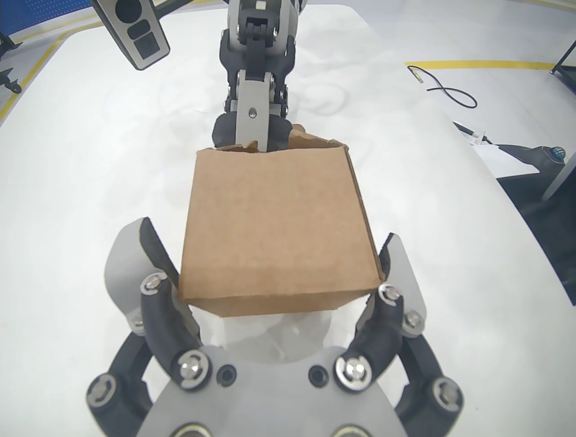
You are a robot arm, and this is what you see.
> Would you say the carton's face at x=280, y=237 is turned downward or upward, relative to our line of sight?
up
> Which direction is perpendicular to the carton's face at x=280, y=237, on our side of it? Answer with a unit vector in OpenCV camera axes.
x=0.01, y=-0.51, z=-0.86
